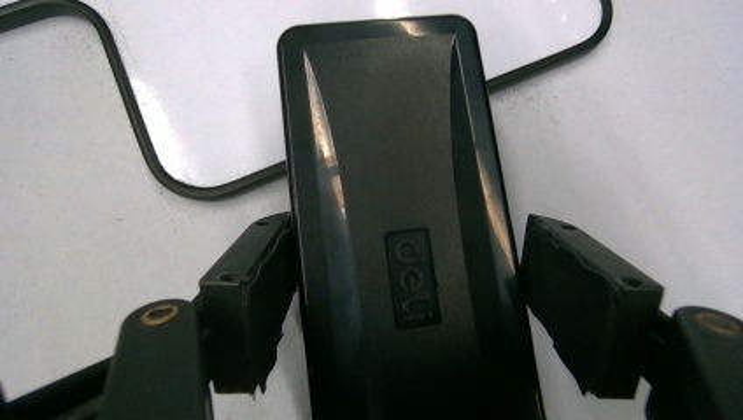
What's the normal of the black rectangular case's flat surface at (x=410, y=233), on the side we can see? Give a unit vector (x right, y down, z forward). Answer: [0.07, -0.17, -0.98]
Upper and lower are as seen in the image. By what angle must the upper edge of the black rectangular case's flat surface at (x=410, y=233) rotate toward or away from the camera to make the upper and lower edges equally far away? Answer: turn it 6 degrees toward the camera
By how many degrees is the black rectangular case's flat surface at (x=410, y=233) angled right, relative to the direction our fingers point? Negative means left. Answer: 4
